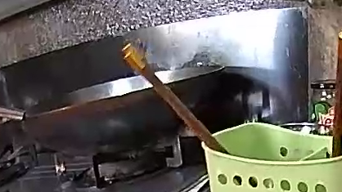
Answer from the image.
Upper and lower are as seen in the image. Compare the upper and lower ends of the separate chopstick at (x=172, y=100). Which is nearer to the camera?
upper
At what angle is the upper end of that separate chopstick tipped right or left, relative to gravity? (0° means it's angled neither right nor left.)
33° left
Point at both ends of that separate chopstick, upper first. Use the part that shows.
(x=123, y=46) and (x=221, y=155)
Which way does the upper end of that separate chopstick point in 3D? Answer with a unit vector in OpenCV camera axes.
(-0.64, -0.72, -0.26)
